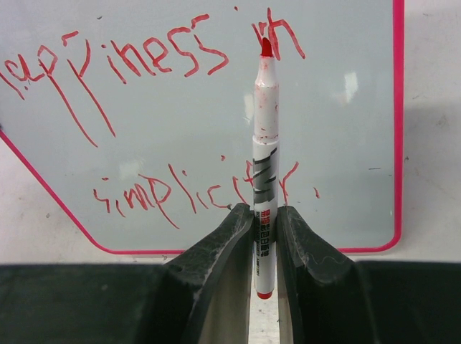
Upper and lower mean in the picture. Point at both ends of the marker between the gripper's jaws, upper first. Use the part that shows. [267, 38] and [264, 299]
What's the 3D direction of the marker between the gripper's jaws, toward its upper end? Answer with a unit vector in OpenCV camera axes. (-0.04, -0.91, -0.41)
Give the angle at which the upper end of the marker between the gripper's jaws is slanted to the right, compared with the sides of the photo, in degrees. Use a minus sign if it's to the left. 1
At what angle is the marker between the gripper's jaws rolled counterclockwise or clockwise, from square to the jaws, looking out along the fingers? 1° clockwise
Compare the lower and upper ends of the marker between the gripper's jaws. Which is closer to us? the upper end
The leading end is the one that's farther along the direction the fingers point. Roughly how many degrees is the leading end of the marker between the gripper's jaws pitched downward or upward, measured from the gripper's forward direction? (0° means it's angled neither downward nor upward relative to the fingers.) 64° upward
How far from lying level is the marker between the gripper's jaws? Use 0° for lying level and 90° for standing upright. 38°
